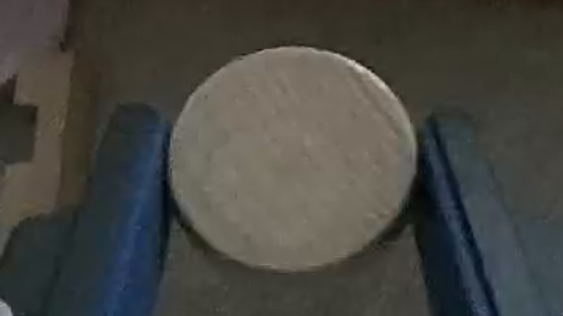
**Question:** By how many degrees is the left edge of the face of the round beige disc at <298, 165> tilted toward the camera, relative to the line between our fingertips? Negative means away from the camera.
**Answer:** -5

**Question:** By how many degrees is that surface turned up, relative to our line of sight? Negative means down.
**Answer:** 21

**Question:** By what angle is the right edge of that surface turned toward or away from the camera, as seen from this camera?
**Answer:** toward by 4 degrees

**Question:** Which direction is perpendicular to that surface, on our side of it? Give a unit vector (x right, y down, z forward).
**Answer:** [-0.08, -0.36, -0.93]

